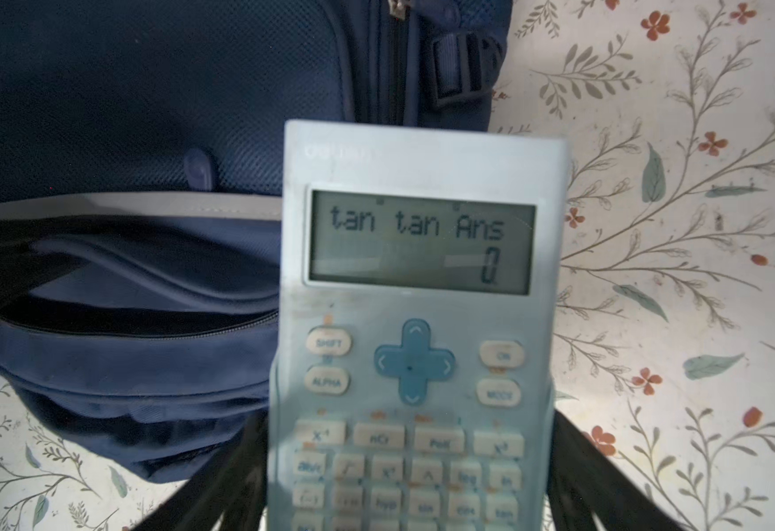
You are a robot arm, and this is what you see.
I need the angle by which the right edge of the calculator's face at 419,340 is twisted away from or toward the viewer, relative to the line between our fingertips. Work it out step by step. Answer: Normal (right, down, forward): [-0.07, 0.05, -1.00]
Line between the fingertips: [1.00, 0.00, -0.06]
Result: 1° toward
